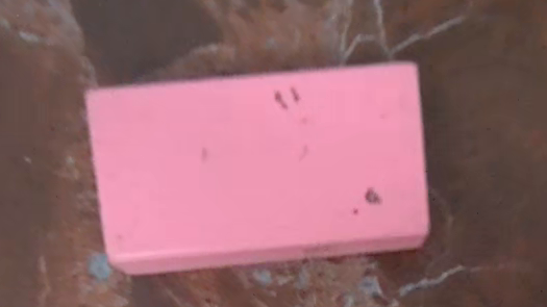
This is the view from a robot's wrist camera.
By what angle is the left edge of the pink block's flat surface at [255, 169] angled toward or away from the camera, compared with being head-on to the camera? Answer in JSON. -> {"direction": "away", "degrees": 7}
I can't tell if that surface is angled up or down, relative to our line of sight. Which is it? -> Up.
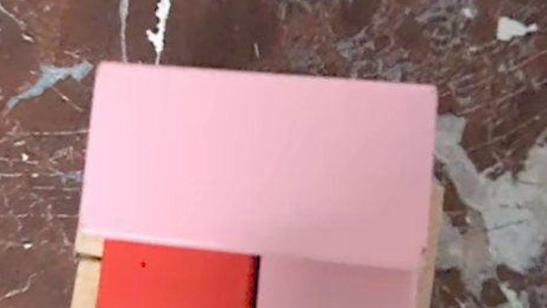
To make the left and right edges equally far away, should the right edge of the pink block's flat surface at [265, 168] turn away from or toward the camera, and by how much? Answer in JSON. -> {"turn": "away", "degrees": 8}
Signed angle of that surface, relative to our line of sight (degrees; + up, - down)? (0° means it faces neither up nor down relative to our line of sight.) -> 4
